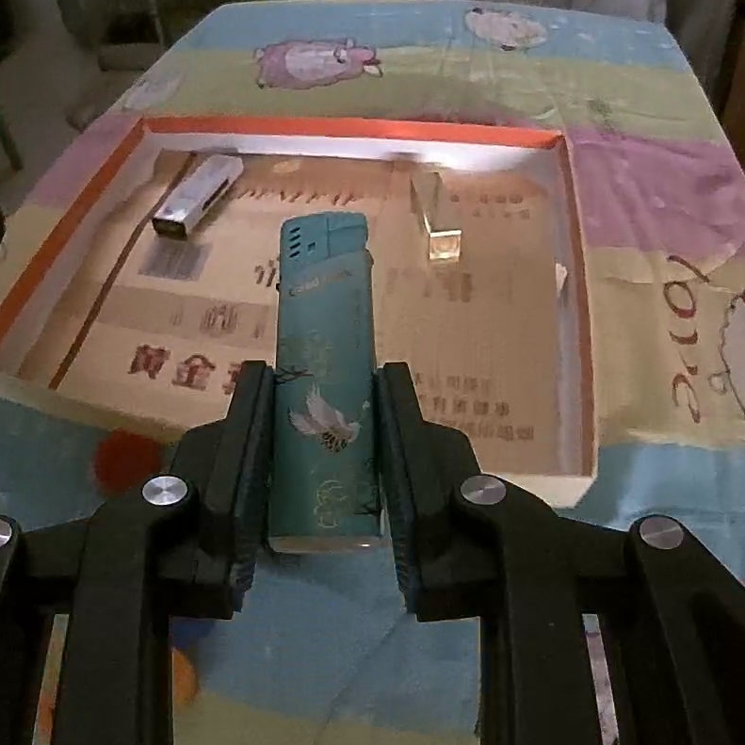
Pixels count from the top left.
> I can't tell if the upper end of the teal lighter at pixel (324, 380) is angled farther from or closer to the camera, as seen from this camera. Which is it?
farther
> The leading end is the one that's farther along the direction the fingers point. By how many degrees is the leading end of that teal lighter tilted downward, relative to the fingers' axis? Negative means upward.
-32
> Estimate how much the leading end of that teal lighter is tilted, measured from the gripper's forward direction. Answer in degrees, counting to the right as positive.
-1
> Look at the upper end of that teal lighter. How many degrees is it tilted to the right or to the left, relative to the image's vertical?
0 deg
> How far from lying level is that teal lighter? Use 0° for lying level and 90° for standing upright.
5 deg
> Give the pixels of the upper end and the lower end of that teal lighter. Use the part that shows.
(323, 211) and (325, 549)
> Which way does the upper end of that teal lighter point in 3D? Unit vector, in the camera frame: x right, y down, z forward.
[-0.05, -0.88, 0.48]
